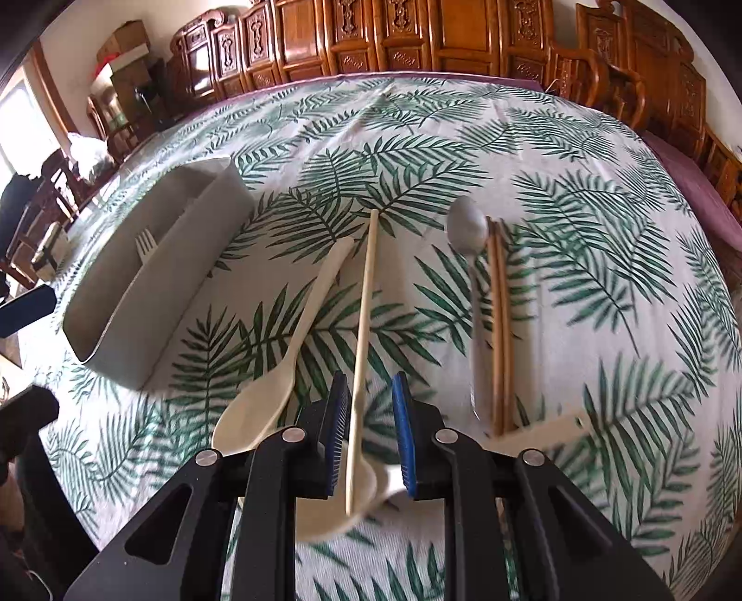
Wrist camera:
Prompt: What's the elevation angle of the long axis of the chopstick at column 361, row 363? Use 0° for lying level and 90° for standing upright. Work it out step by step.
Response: Ends: upper column 374, row 209; lower column 348, row 515
Axis, lower to upper (right, down, forward): [0.06, -0.80, 0.59]
Up: [-0.14, -0.53, -0.84]
Result: 5°

